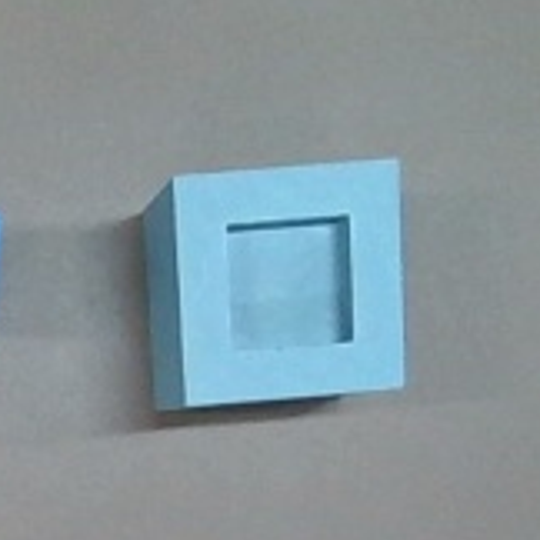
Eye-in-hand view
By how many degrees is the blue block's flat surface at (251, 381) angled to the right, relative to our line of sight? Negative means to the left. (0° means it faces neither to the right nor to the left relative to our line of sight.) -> 11
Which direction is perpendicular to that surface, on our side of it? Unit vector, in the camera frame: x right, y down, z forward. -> (0.20, -0.12, -0.97)
